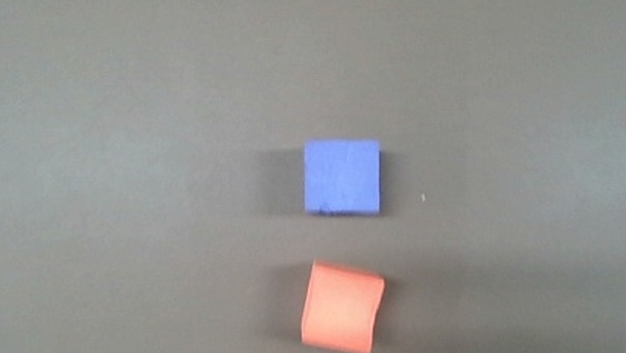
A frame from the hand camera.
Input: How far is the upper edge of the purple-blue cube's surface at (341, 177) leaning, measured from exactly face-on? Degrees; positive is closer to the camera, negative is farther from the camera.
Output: -3
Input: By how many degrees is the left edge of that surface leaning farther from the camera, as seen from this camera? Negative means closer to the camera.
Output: -5
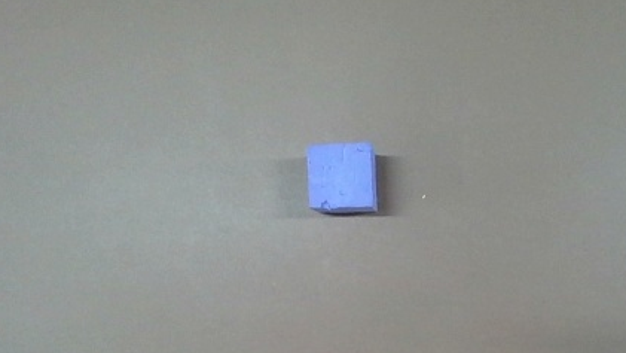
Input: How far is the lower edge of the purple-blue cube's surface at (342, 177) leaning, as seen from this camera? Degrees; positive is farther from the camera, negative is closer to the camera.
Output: -7
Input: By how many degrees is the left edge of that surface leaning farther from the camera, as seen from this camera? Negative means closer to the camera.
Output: 8
